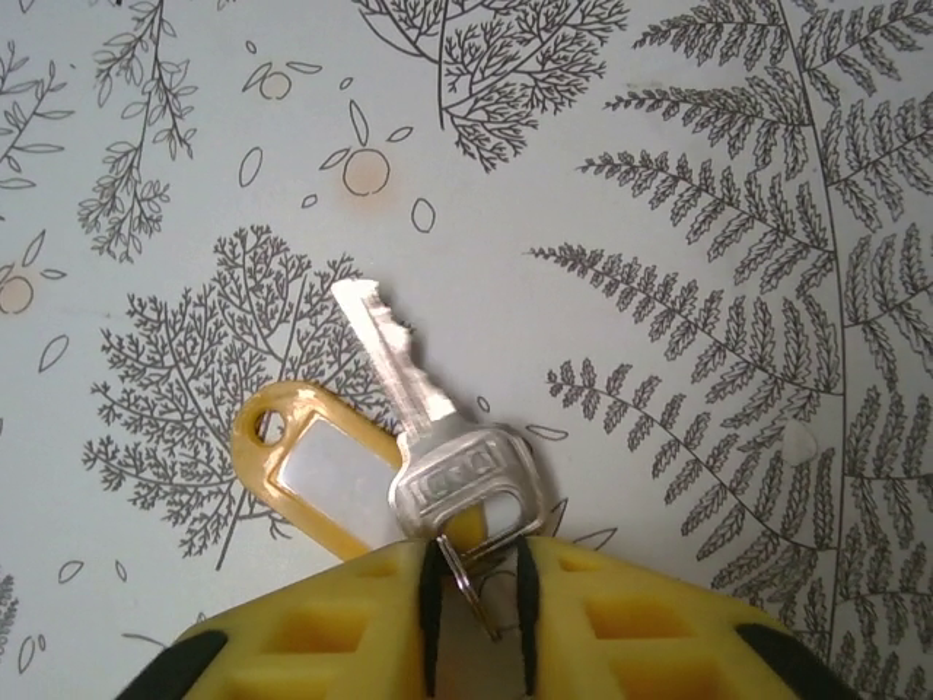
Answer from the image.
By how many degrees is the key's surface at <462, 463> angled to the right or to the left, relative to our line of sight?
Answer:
7 degrees to the left
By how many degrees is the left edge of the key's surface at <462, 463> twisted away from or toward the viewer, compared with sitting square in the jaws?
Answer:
6 degrees away from the viewer
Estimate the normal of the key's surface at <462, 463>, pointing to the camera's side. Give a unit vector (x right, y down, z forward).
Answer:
(-0.12, -0.12, -0.99)
